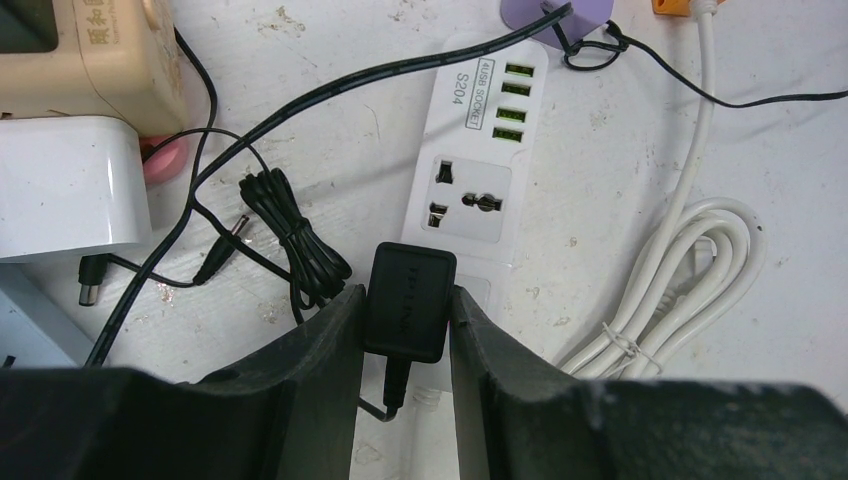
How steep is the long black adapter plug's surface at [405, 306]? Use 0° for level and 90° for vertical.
15 degrees.

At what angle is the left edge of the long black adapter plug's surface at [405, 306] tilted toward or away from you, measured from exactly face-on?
4 degrees toward.

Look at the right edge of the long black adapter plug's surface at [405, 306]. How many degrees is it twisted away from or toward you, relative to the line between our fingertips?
7 degrees away.

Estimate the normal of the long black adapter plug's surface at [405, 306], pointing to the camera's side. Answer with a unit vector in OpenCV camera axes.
x=0.12, y=-0.28, z=-0.95

